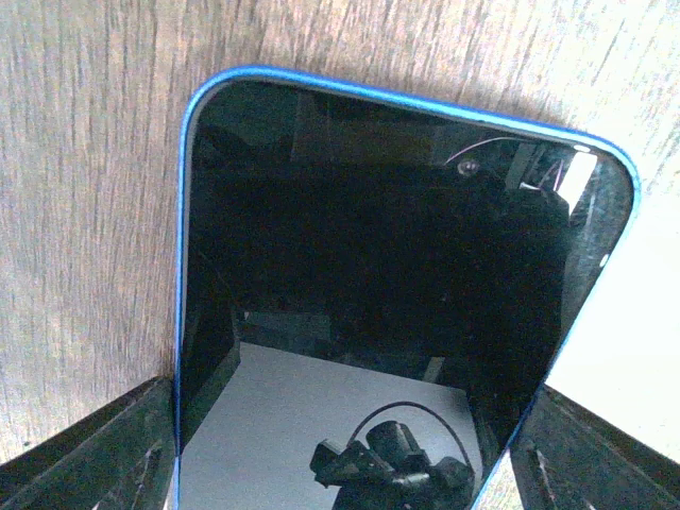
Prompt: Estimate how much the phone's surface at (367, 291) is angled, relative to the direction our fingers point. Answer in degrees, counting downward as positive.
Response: 1

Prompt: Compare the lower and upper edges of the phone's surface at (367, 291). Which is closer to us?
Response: Upper

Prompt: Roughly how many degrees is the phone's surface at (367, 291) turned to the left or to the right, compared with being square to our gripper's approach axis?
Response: 1 degree left

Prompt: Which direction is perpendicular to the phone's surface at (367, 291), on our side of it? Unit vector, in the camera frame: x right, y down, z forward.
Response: x=-0.03, y=0.43, z=-0.90

